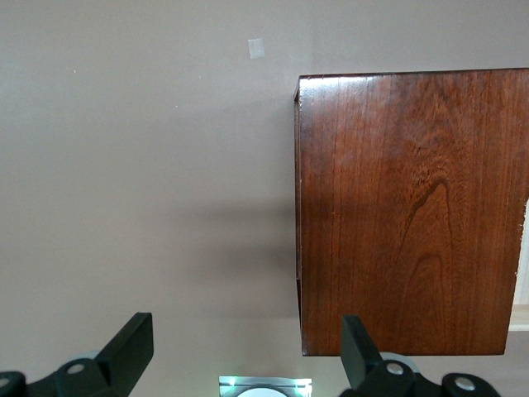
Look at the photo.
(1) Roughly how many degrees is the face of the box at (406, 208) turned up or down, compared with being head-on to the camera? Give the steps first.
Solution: Normal (right, down, forward): [-0.04, 0.21, -0.98]
Result: 15 degrees down
